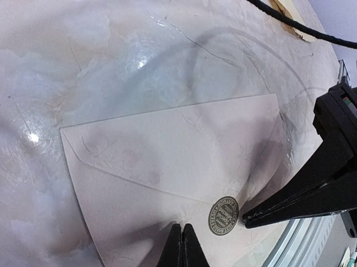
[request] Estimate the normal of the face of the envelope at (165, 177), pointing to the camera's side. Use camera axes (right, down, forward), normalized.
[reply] x=0.49, y=-0.13, z=-0.86
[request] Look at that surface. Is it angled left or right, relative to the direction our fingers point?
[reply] right
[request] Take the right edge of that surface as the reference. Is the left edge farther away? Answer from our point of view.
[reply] no
